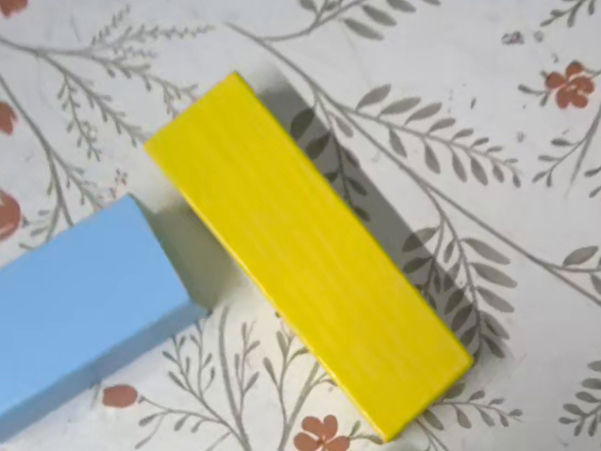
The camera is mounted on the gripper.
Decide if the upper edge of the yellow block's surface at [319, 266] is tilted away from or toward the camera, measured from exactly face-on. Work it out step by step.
Normal (right, down, forward): x=-0.17, y=-0.31, z=-0.94
Result: Away.
